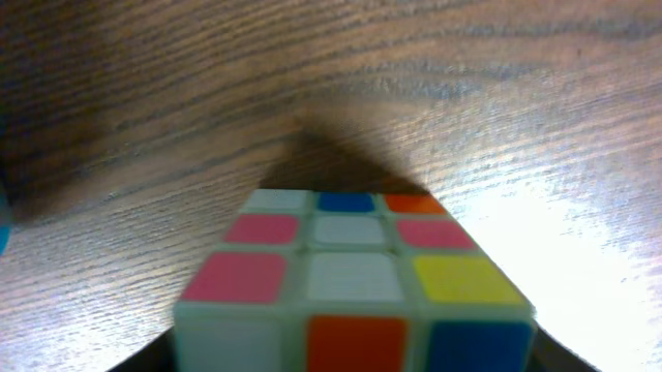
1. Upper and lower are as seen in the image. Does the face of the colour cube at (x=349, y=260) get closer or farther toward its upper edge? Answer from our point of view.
Farther.
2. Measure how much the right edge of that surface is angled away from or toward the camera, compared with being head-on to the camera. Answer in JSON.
{"direction": "away", "degrees": 5}
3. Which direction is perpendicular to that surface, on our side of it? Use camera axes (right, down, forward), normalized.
[0.02, -0.95, -0.32]
